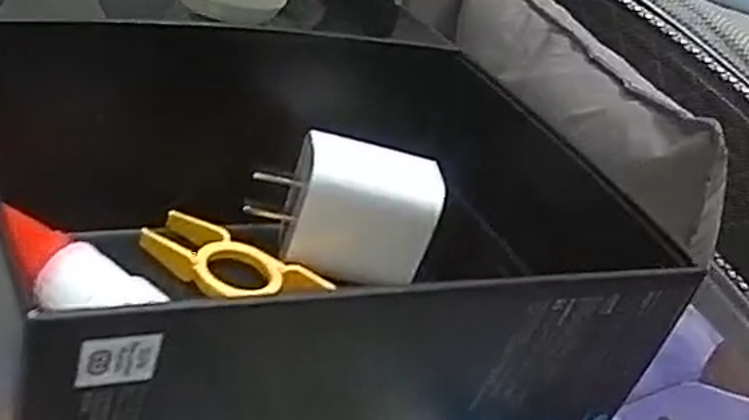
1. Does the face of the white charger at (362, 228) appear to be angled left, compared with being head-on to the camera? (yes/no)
No.
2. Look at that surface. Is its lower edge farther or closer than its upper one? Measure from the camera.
Farther.
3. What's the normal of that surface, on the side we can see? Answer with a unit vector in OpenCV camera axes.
[0.15, 0.54, -0.83]
